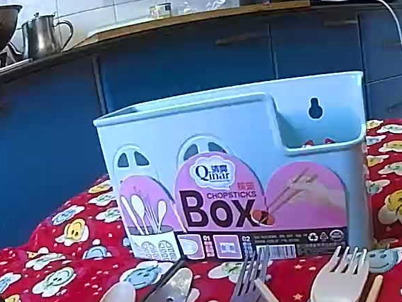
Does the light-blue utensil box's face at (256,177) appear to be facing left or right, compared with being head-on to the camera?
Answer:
Left.
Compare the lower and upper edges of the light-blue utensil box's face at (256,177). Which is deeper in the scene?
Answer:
Lower.
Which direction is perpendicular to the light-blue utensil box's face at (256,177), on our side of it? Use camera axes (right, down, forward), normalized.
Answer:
x=-0.37, y=0.28, z=-0.88
